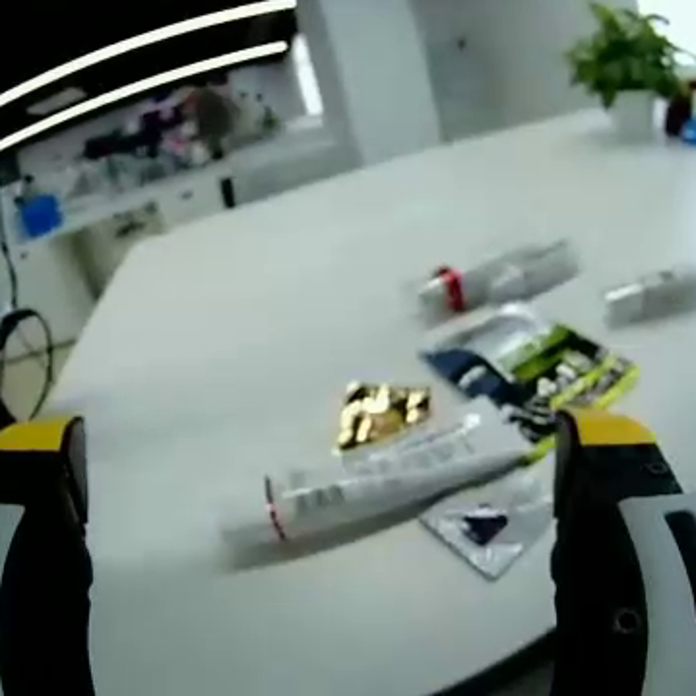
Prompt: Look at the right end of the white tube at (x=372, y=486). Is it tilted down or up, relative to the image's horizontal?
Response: Up.

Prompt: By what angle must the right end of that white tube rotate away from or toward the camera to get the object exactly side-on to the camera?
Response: Turn it toward the camera by 8°.

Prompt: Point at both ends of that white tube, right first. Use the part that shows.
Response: (x=518, y=428) and (x=219, y=521)

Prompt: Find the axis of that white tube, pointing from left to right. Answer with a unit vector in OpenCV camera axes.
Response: (0.95, -0.26, 0.16)

